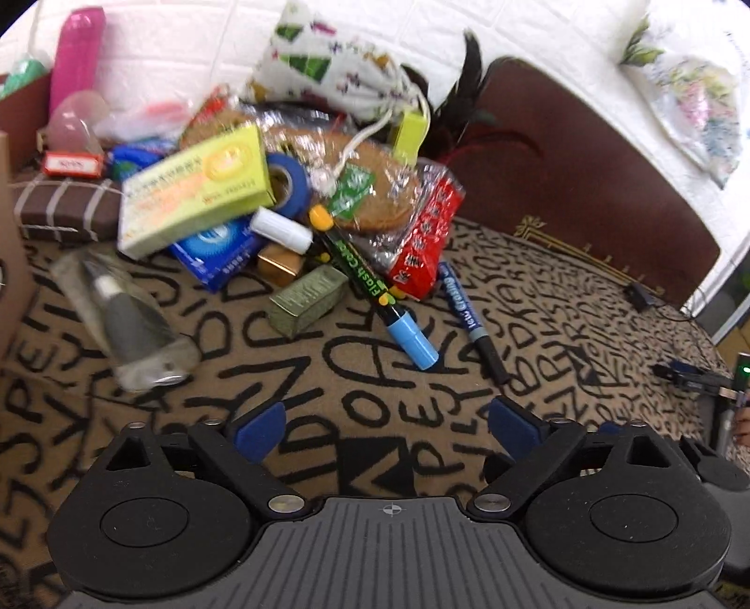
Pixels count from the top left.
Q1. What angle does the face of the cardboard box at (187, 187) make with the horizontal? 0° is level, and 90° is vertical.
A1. 38°

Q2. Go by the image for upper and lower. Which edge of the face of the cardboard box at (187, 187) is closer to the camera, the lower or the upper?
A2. The lower edge

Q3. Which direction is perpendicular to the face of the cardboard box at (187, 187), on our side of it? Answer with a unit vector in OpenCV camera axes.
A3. x=-0.02, y=-0.25, z=-0.97

